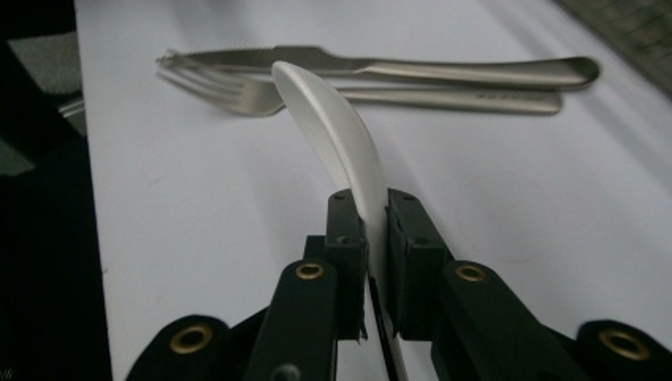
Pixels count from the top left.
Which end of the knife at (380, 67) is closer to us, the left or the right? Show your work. Ends: left (186, 54); right (596, 83)
Axis, right to left (right, down, forward): x=-0.96, y=-0.16, z=0.25
Result: Right
